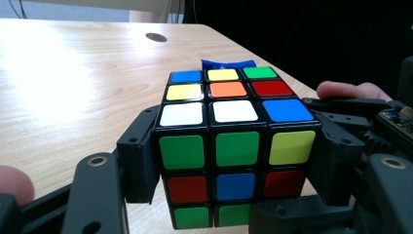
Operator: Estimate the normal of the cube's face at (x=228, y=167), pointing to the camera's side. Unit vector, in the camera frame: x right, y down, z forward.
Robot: (0.02, 0.47, -0.88)
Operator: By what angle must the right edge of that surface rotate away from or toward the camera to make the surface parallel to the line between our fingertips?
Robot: Turn it 1 degree toward the camera
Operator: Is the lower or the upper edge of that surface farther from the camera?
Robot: Lower
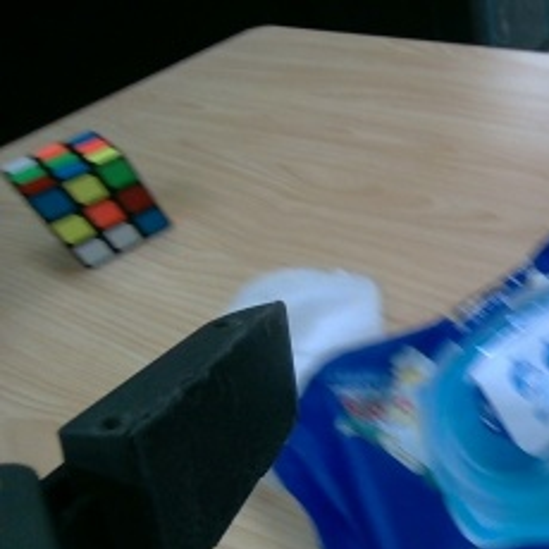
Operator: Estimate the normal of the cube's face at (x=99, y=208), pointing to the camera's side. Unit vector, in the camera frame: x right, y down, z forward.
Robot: (0.36, 0.35, -0.86)
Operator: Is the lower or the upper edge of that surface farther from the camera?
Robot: Lower
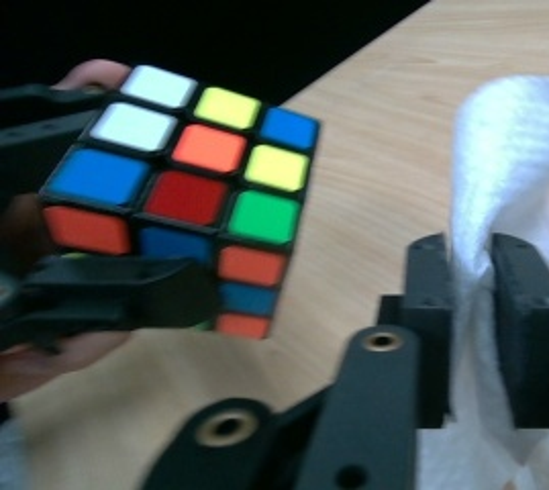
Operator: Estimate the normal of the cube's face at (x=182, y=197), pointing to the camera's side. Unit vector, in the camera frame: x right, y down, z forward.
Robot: (0.13, -0.50, -0.86)
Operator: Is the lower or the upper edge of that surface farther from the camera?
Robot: Upper
